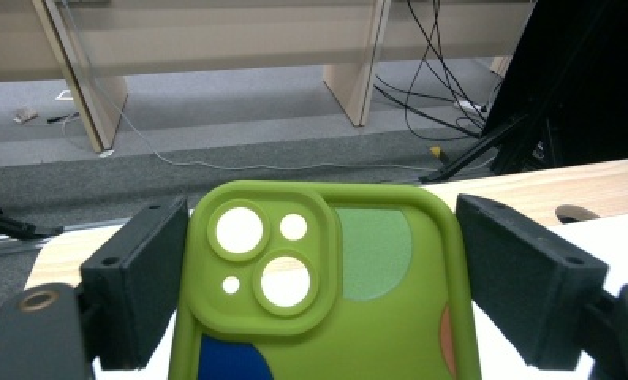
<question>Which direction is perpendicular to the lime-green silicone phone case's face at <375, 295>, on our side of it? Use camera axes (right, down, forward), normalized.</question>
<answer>(0.08, -0.21, -0.98)</answer>
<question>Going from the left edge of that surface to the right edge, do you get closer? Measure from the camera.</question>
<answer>no</answer>
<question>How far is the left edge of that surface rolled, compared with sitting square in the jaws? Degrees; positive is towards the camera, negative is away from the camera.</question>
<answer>1</answer>
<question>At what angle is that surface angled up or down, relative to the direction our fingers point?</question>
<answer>29° up</answer>
